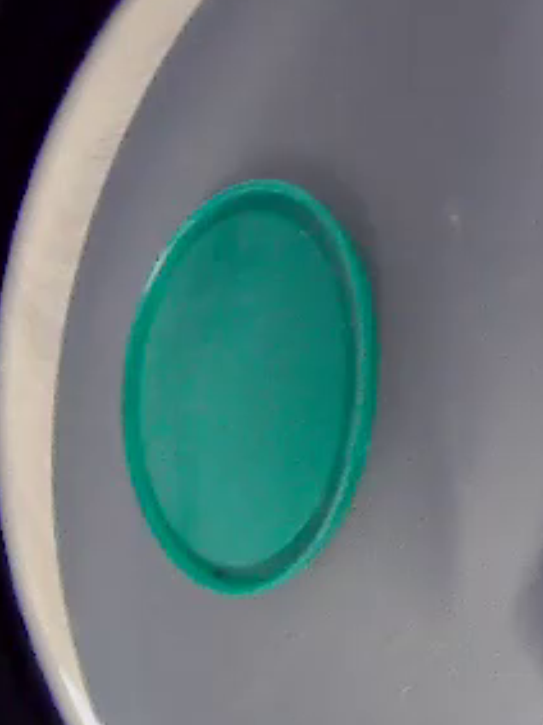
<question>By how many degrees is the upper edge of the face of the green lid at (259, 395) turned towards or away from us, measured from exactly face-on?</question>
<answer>6 degrees away</answer>
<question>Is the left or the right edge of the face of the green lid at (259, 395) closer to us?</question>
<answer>right</answer>
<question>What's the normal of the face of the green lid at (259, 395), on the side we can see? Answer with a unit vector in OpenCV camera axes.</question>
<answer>[-0.56, -0.13, -0.82]</answer>
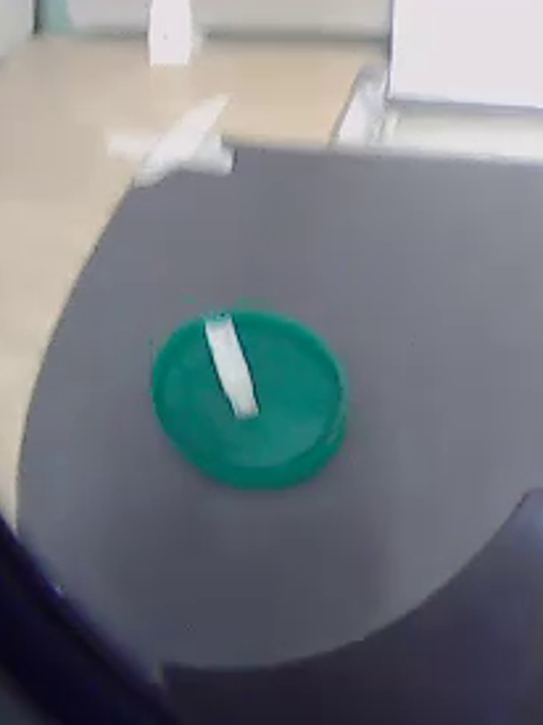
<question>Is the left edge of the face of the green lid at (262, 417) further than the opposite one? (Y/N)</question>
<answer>Y</answer>
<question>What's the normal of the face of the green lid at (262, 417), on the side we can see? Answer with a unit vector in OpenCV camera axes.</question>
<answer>[-0.18, -0.67, -0.72]</answer>
